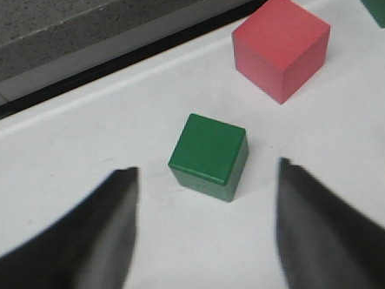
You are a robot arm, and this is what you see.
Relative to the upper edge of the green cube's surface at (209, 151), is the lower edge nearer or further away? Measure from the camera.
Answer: nearer
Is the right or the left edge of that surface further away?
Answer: the left edge
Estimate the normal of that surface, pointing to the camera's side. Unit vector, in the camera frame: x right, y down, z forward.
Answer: (-0.18, -0.36, -0.92)
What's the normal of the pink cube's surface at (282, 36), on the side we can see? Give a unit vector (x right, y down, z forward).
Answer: (-0.18, -0.35, -0.92)
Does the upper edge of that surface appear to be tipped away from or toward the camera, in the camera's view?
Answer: away from the camera
